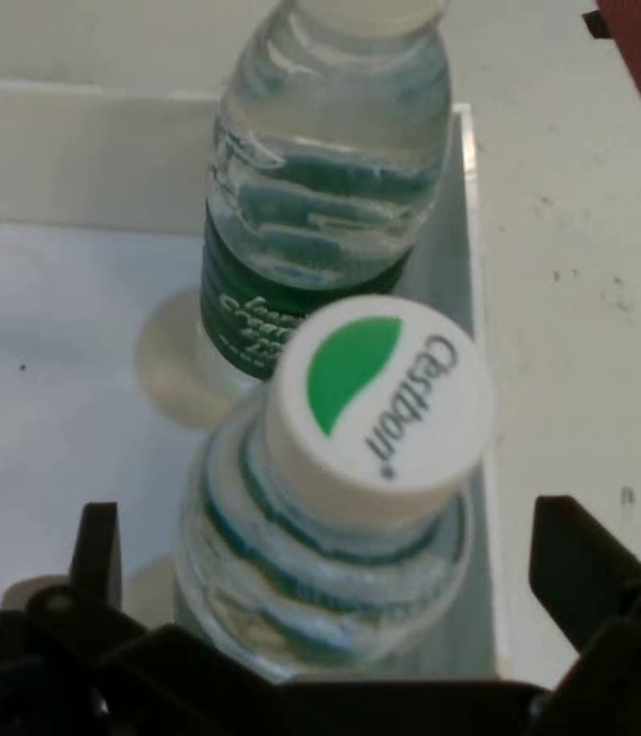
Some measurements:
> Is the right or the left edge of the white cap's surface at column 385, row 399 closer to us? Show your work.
Normal (right, down, forward): (0.15, -0.42, -0.90)
Result: left
